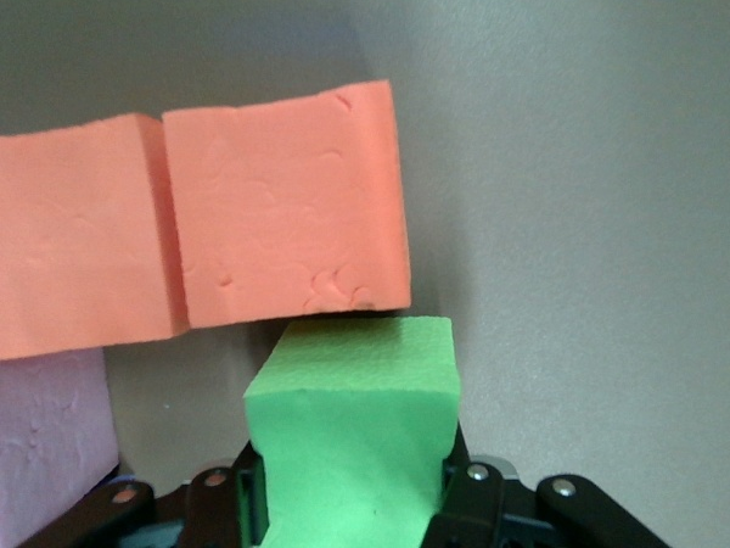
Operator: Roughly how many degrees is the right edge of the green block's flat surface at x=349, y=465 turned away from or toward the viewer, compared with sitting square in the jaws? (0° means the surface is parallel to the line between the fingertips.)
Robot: toward by 2 deg
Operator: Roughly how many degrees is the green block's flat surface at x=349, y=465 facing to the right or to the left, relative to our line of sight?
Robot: left by 8 deg
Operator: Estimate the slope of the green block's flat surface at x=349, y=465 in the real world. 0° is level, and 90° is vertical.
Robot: 6 deg
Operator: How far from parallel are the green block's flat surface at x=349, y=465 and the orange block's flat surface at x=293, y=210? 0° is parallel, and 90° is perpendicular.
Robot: 7 deg
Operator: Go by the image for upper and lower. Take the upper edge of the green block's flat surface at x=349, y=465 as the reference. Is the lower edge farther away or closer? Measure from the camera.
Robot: farther away
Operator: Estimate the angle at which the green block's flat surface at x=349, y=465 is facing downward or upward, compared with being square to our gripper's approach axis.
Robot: down by 5 deg
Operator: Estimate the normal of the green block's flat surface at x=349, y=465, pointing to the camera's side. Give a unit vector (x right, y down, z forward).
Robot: (-0.09, 0.23, -0.97)
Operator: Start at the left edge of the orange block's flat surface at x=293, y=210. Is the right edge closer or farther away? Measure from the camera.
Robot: closer
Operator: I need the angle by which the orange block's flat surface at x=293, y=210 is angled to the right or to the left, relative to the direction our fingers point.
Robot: left by 2 deg
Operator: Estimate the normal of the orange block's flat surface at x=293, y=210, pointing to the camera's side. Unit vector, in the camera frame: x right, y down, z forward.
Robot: (-0.09, 0.11, -0.99)
